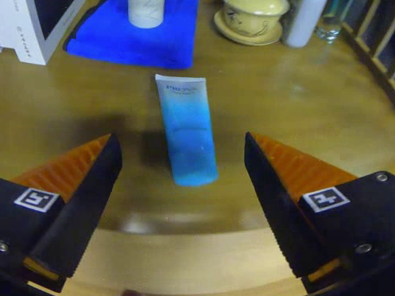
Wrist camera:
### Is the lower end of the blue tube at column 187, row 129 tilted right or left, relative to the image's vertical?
right

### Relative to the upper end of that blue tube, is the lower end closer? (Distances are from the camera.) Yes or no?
yes

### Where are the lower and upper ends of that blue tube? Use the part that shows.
column 198, row 186 and column 176, row 71

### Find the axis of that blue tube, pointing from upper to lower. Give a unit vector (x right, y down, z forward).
x=0.17, y=0.93, z=-0.32

